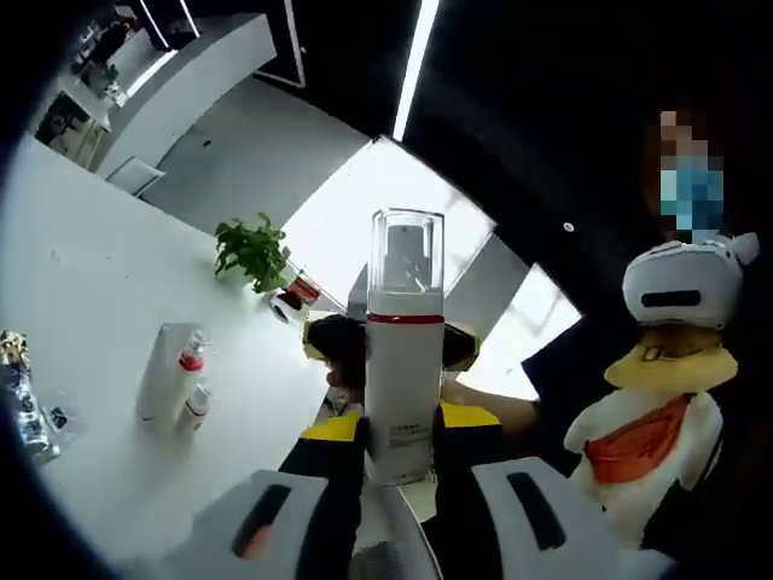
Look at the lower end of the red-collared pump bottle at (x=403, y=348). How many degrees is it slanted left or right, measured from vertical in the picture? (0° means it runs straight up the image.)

1° left.

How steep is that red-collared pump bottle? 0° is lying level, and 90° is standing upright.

52°.

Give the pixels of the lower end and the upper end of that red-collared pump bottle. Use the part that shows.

(x=399, y=484) and (x=405, y=209)

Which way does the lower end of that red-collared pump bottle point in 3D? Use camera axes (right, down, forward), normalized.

(-0.02, 1.00, -0.05)

